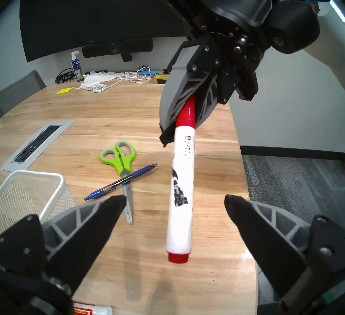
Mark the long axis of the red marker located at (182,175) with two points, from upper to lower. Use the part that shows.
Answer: (186,94) and (178,263)
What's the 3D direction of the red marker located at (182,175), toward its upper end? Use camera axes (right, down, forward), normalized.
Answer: [0.07, -0.94, 0.32]
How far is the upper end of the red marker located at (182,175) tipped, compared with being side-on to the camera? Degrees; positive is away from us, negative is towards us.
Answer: 16
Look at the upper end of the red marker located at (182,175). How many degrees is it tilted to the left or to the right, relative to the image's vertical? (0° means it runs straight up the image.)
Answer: To the right by 3 degrees
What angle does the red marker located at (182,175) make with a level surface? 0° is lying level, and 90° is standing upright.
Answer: 29 degrees
